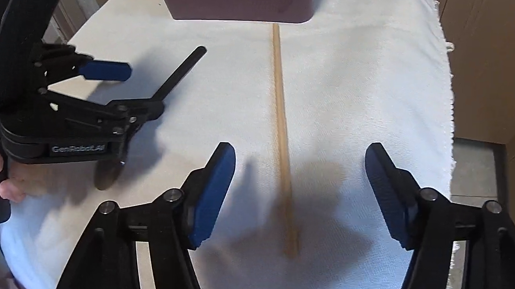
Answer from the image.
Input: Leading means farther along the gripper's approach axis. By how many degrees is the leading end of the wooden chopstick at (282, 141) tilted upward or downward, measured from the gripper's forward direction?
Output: 35 degrees upward
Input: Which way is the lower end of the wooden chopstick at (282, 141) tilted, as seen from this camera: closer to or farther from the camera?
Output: closer to the camera
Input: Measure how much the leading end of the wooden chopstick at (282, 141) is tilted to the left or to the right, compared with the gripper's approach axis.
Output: 7 degrees to the left
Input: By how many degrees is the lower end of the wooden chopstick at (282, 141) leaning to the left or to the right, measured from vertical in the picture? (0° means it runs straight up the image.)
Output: 4 degrees to the right
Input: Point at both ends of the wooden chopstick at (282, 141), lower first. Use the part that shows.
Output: (292, 258) and (275, 23)
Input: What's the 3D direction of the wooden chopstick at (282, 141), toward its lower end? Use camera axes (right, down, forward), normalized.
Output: [0.00, 0.90, -0.44]
